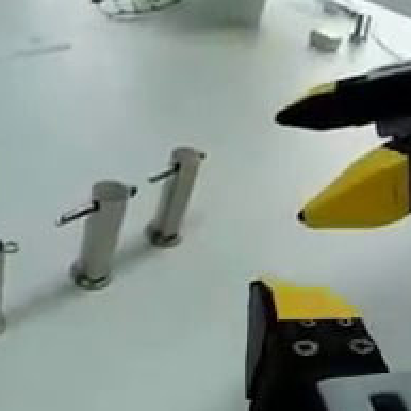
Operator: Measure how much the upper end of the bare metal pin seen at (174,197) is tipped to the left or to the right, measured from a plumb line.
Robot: 1 deg left
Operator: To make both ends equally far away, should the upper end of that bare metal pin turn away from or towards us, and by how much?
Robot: turn it 34 deg away from us
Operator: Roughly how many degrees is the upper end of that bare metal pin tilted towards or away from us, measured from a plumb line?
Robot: 2 deg away
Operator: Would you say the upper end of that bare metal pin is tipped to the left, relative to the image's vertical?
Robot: no
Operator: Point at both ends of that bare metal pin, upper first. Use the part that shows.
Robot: (188,147) and (158,246)
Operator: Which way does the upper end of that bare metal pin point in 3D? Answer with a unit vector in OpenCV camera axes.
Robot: (0.27, -0.79, -0.55)
